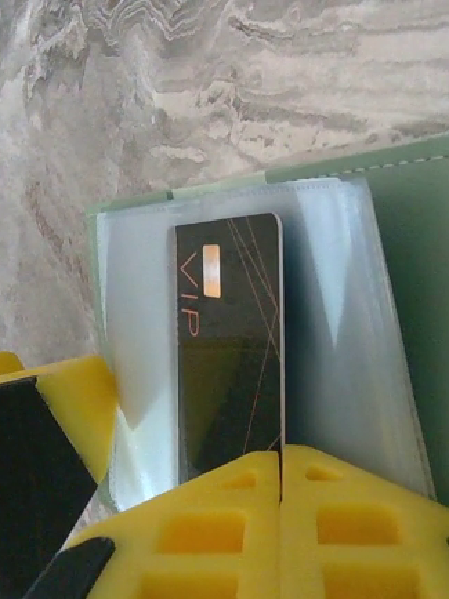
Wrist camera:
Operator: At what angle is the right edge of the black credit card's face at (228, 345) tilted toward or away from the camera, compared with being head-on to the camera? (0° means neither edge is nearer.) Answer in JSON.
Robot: {"direction": "toward", "degrees": 57}
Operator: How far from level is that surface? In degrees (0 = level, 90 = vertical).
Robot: 1°.
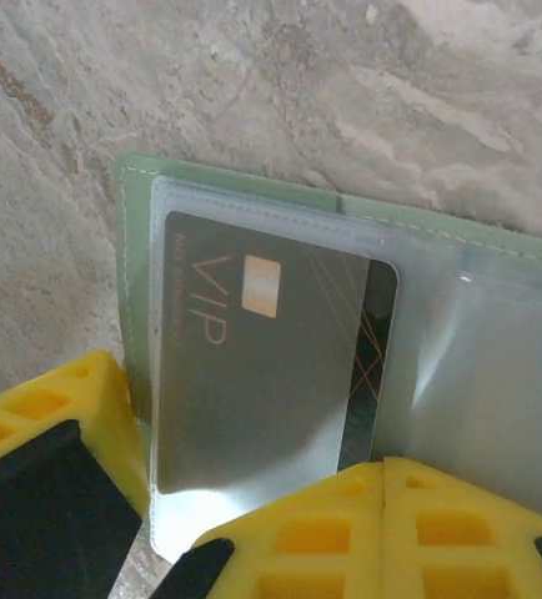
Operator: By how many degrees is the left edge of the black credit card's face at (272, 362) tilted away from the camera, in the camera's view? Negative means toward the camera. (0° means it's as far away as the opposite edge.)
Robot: 40
